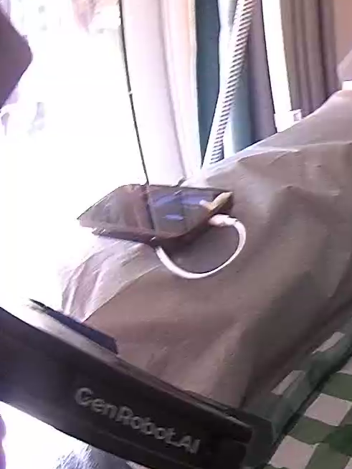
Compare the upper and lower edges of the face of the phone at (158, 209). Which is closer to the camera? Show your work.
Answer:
Normal (right, down, forward): x=-0.29, y=-0.85, z=-0.44
Result: The lower edge
